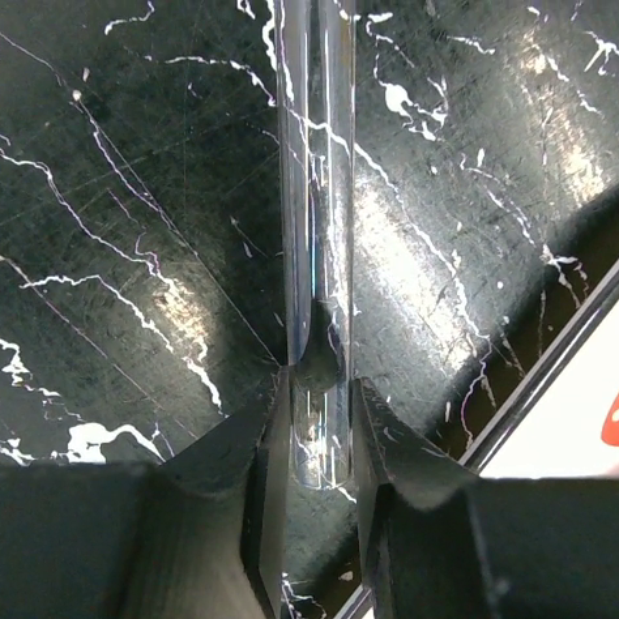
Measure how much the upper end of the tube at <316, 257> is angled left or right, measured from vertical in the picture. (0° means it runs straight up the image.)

Left by 1°.

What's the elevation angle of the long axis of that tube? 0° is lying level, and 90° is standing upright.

5°.

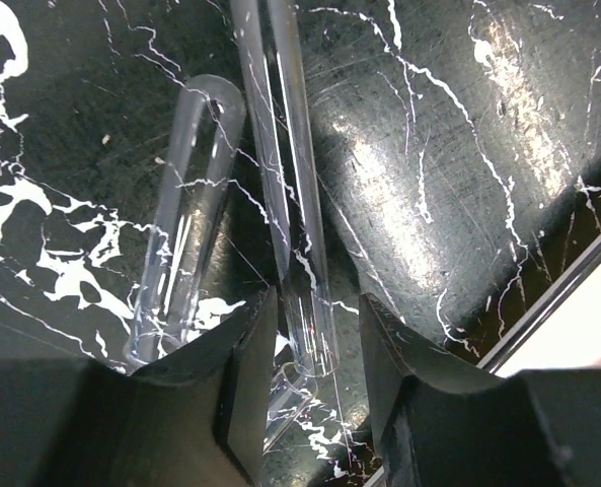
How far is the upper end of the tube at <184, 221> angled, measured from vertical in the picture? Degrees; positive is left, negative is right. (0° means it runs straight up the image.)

-13

